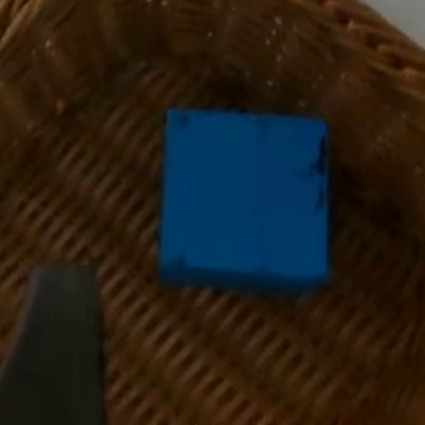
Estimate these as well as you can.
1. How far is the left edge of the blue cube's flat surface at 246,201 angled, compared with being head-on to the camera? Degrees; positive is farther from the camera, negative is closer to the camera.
-6
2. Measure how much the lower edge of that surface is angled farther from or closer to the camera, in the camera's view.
12° closer to the camera
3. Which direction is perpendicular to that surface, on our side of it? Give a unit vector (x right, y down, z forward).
(0.07, -0.19, -0.98)
